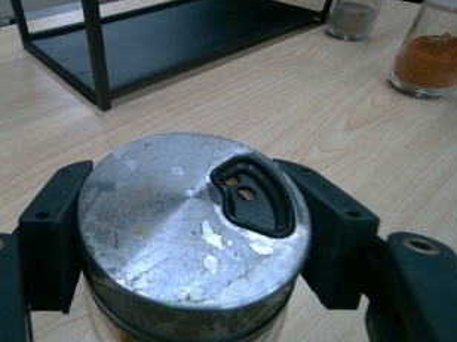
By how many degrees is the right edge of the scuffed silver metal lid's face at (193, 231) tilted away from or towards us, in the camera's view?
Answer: Away from us by 6 deg
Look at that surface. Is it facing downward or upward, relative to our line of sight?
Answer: Upward
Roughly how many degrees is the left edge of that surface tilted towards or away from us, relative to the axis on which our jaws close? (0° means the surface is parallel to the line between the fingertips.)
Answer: Away from us by 1 deg
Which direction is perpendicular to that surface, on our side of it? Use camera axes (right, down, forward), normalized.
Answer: (0.15, -0.73, -0.67)
